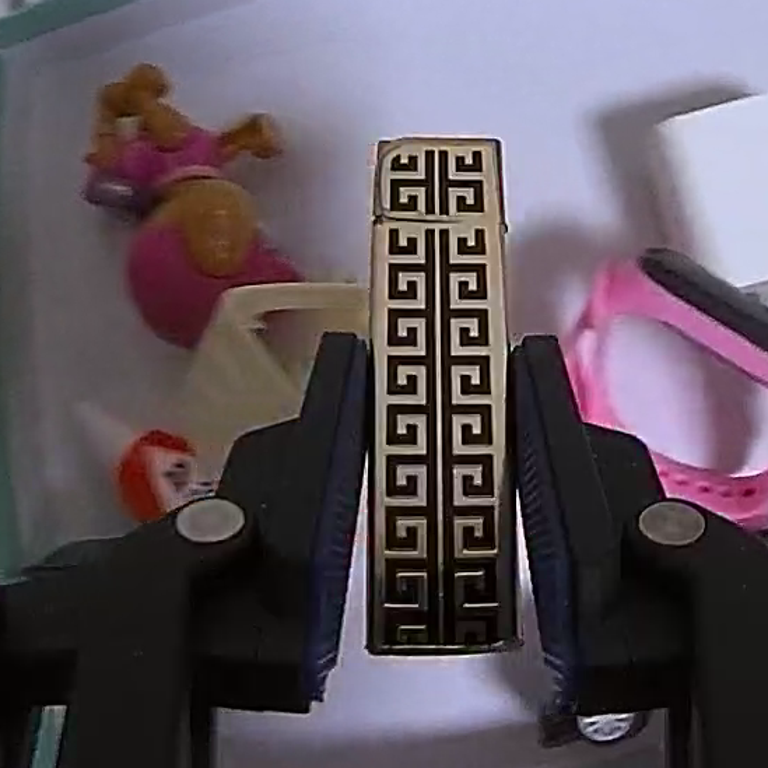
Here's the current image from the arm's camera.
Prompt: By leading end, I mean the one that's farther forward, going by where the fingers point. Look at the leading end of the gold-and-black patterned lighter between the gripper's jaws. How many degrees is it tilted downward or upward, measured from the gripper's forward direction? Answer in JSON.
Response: {"direction": "up", "degrees": 40}

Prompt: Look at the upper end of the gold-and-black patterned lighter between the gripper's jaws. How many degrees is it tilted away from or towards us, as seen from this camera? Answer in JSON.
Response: {"direction": "away", "degrees": 19}

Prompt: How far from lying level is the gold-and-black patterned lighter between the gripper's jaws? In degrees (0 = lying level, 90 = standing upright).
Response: 13°.

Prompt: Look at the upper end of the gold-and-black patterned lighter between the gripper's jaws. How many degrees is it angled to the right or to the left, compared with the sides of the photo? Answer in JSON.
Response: {"direction": "left", "degrees": 1}

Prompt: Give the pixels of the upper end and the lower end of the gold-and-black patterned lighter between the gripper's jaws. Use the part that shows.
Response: (x=437, y=138) and (x=446, y=655)

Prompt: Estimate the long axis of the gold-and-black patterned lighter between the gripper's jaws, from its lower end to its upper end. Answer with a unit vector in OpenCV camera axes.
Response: (0.01, -0.95, 0.32)

